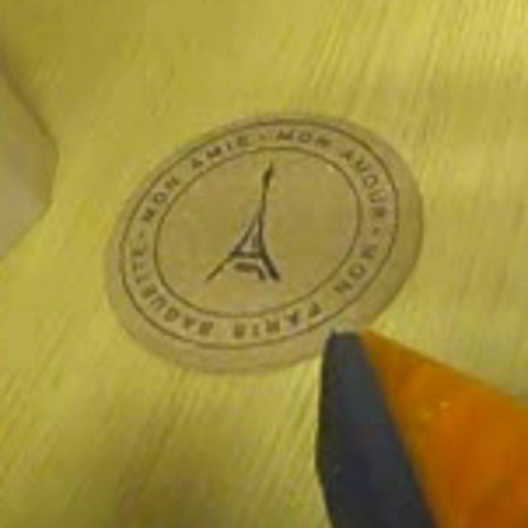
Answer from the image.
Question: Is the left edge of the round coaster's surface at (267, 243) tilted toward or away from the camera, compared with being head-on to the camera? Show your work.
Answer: Normal (right, down, forward): [-0.35, -0.45, -0.82]
Result: away from the camera

